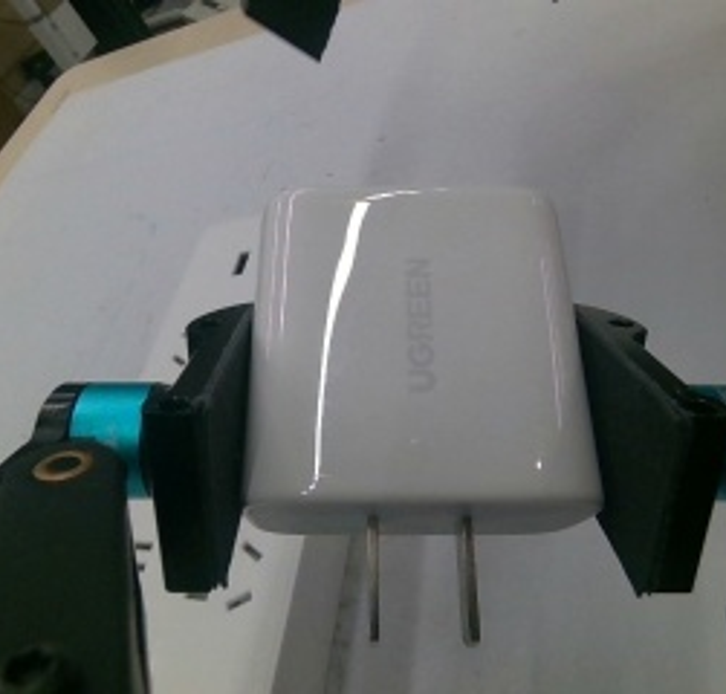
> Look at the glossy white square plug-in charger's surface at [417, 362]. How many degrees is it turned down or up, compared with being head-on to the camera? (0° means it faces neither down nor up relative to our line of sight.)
21° up
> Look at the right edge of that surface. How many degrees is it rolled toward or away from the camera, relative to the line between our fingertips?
4° toward
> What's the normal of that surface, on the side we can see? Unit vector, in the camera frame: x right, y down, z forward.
x=-0.05, y=-0.37, z=-0.93
